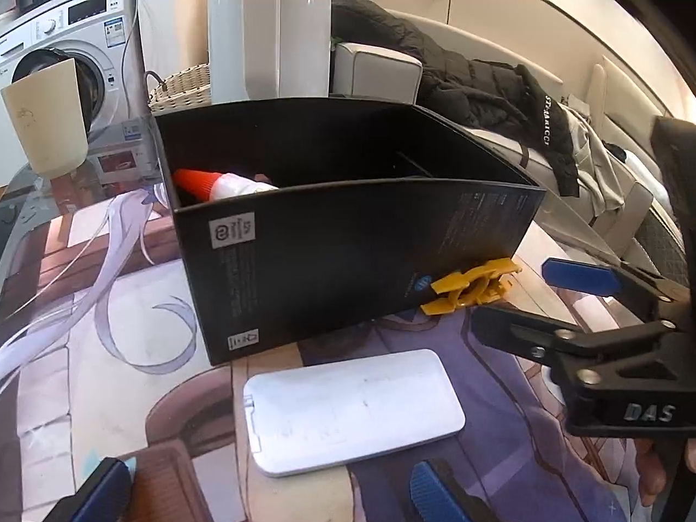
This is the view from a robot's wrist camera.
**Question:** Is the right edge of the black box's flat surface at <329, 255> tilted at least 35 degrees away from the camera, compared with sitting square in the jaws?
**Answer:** no

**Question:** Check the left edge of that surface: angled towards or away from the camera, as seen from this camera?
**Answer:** towards

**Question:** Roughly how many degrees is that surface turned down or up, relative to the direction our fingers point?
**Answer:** 42 degrees down

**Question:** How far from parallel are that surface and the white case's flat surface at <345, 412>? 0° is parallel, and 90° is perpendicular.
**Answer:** 89 degrees

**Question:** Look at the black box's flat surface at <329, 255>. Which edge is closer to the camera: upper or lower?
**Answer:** upper

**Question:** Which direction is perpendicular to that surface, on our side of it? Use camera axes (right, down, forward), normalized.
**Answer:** x=0.47, y=0.62, z=-0.63

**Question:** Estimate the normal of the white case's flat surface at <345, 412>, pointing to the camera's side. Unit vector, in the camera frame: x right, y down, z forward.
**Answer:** x=0.18, y=-0.75, z=-0.63

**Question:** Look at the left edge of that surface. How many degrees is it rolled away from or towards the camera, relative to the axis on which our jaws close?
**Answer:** 0 degrees

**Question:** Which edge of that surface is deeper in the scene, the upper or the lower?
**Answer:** upper

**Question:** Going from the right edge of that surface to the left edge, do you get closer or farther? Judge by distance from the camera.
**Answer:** closer

